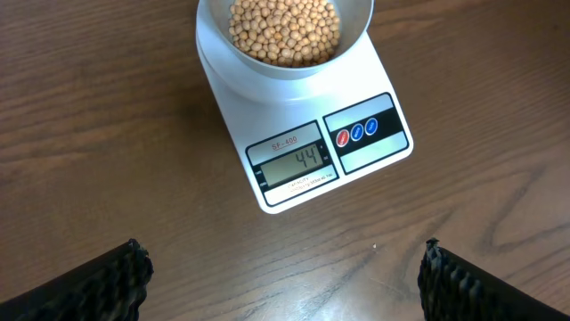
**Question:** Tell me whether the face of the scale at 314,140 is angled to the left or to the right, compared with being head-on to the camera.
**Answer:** Right

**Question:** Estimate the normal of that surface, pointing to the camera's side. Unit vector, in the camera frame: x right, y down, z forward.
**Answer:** [0.13, -0.03, -0.99]

